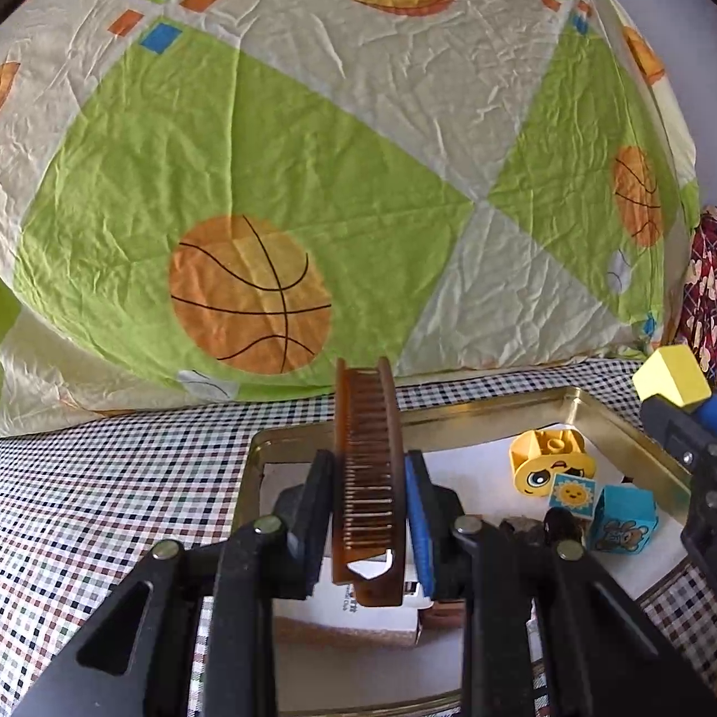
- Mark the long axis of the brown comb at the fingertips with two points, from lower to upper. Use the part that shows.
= (x=371, y=606) and (x=366, y=358)
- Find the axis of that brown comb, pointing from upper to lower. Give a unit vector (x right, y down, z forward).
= (0.00, 0.77, -0.63)
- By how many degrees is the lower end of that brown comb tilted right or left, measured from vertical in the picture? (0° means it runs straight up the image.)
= right by 1 degree
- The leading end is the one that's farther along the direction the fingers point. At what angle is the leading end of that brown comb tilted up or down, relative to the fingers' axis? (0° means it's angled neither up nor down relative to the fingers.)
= up by 38 degrees
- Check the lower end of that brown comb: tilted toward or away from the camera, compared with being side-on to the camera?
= toward
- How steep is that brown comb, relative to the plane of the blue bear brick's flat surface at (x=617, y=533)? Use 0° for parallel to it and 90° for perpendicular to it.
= 48 degrees
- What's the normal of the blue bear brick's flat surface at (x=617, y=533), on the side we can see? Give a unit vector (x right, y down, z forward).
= (-0.54, 0.32, -0.78)
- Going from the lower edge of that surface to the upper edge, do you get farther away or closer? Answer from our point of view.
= closer
